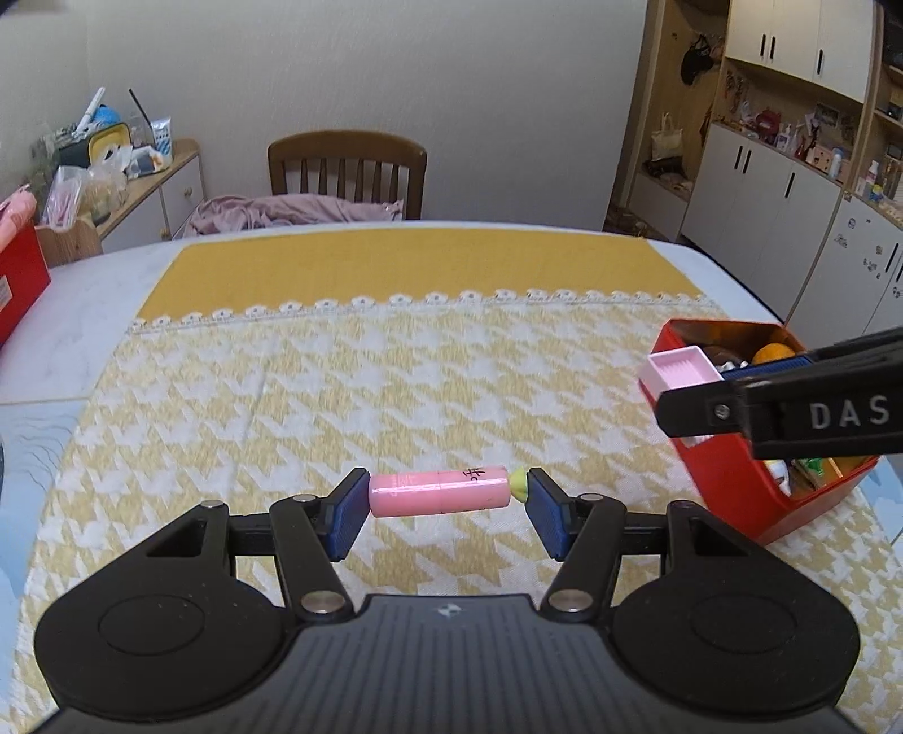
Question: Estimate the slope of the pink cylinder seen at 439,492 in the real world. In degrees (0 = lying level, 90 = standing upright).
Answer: 4°

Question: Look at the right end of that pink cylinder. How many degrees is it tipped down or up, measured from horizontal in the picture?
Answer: 7° up

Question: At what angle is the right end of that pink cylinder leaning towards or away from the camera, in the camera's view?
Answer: 5° away from the camera

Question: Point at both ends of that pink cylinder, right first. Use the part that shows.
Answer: 509,483 and 369,499

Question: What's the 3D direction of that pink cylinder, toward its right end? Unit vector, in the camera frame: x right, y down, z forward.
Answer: (0.99, -0.09, 0.14)

